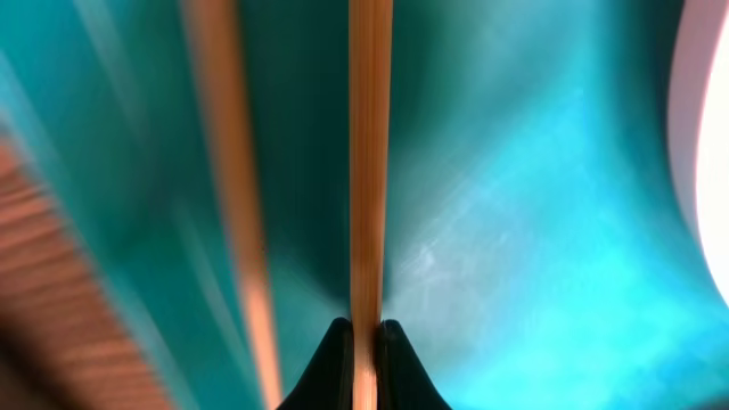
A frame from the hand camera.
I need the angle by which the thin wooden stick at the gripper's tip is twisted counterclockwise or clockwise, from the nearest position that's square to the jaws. Clockwise by 1°
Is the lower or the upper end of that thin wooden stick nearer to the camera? Upper
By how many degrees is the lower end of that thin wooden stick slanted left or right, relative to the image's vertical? Left by 1°
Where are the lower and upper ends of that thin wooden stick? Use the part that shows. column 362, row 409 and column 372, row 0
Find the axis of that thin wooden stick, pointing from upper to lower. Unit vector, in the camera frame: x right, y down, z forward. x=-0.02, y=0.91, z=0.41
